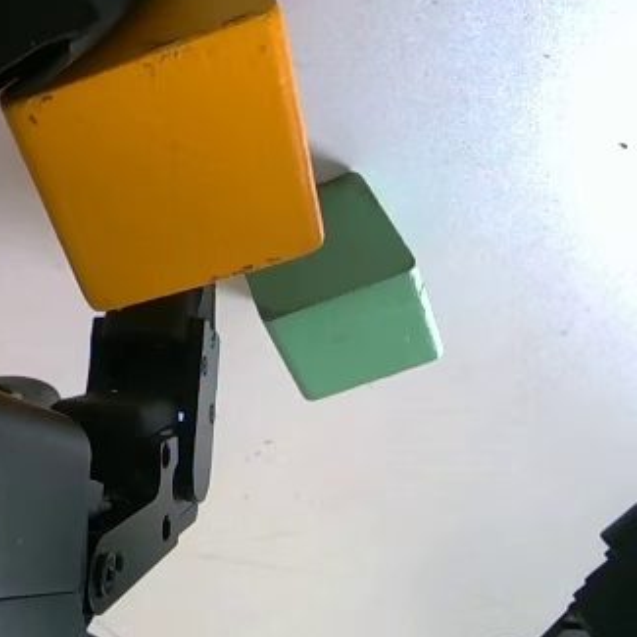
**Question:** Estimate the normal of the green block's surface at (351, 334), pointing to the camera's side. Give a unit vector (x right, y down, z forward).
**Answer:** x=0.32, y=0.68, z=-0.66

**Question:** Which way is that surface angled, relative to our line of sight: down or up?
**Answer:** down

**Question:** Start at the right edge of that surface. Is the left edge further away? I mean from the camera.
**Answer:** no

